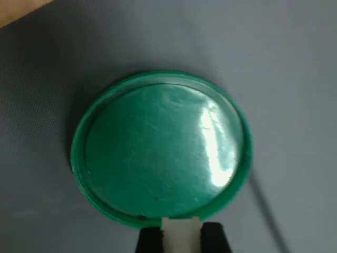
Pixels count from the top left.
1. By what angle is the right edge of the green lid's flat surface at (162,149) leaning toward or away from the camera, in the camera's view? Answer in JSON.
{"direction": "away", "degrees": 5}
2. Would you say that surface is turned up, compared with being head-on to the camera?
no
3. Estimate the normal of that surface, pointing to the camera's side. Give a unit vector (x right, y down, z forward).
(0.09, 0.40, -0.91)
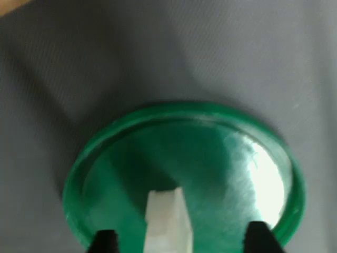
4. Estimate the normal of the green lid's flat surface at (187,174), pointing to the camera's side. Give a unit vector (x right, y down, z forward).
(-0.01, 0.53, -0.85)
